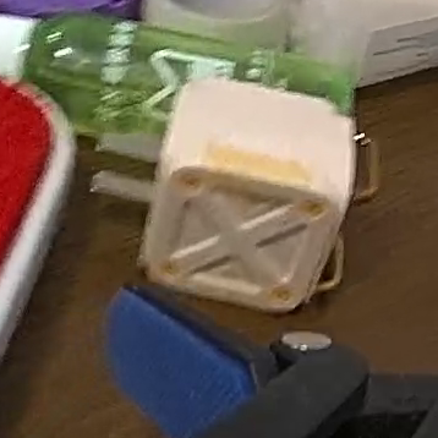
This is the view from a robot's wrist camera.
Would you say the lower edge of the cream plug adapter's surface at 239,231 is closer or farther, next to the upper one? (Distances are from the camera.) Farther.
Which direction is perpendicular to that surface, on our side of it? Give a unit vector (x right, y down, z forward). (-0.13, 0.66, -0.74)
